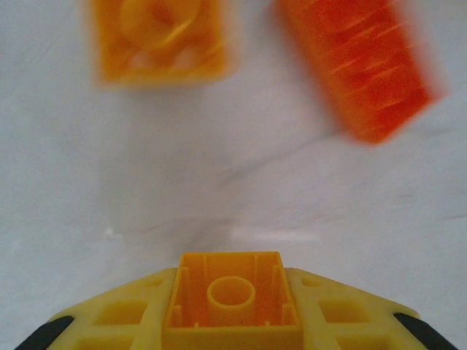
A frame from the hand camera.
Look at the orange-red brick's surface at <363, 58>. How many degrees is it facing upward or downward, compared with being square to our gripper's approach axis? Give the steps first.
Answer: Normal (right, down, forward): x=0.23, y=0.24, z=-0.94
Fingers: x=-0.02, y=-0.44, z=0.90
Result: 12° up
